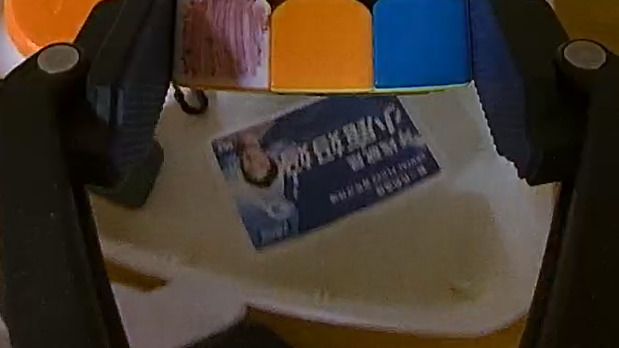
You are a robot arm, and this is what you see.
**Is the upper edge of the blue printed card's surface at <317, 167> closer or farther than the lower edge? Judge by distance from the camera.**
Farther

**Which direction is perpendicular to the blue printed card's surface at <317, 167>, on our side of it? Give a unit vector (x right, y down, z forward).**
(-0.10, -0.21, -0.97)

